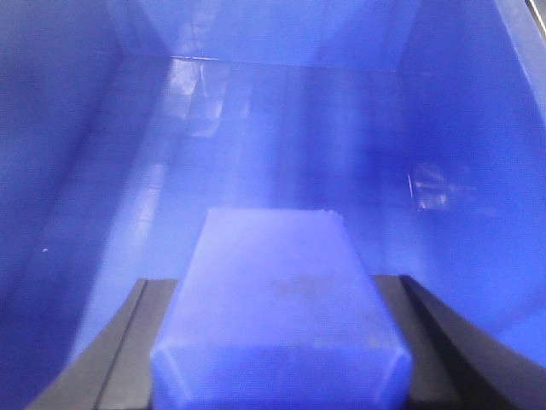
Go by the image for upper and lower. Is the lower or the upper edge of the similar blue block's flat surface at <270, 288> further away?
Upper.
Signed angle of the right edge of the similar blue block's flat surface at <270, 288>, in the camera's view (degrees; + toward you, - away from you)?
0
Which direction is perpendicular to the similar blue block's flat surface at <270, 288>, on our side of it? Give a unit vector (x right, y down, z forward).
x=0.00, y=-0.90, z=-0.43
